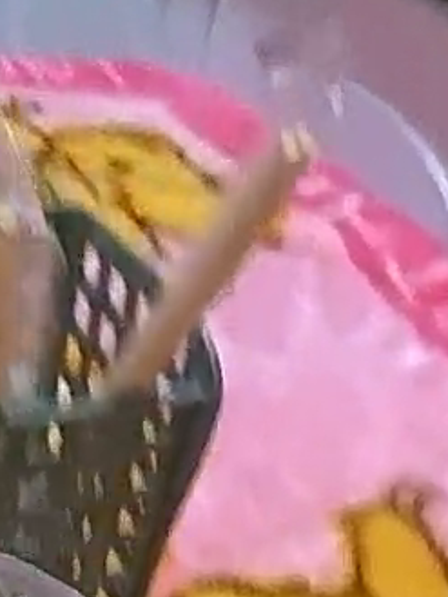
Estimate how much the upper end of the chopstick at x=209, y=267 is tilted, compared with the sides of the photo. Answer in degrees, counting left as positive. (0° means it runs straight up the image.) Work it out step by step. Ends: upper x=305, y=129; lower x=110, y=403
Result: -35
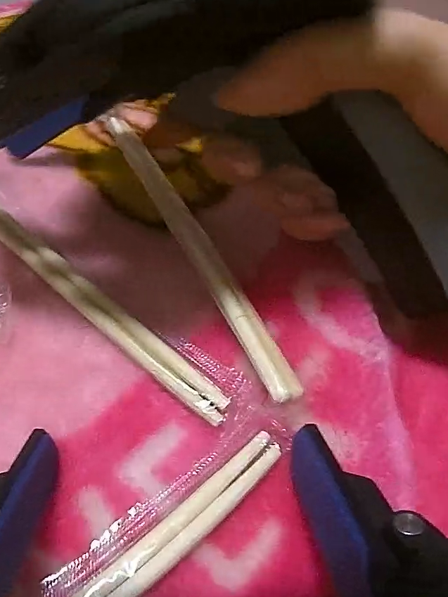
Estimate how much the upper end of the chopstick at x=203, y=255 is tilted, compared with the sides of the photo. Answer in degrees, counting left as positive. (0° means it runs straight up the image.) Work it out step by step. Ends: upper x=109, y=114; lower x=291, y=401
Result: 32
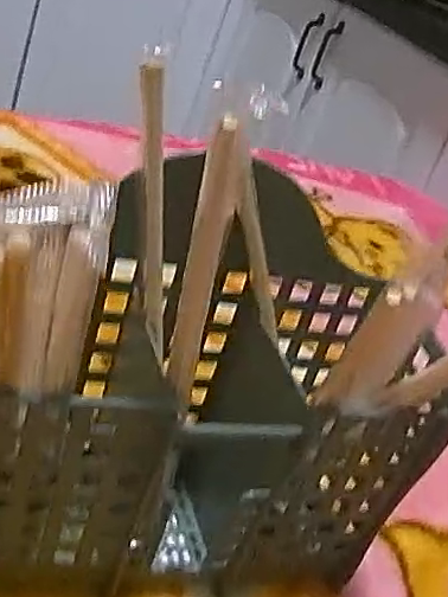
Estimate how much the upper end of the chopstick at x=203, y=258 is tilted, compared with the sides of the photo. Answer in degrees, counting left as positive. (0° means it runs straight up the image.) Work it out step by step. Ends: upper x=232, y=115; lower x=174, y=401
Result: -11
